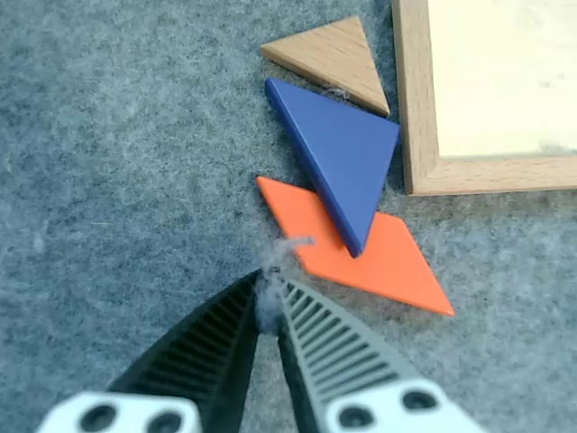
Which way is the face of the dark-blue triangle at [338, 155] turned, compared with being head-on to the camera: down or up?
Up
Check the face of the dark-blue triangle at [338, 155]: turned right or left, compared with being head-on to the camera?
Right
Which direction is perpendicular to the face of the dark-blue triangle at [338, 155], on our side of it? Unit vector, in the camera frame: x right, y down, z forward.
[0.10, -0.31, -0.94]
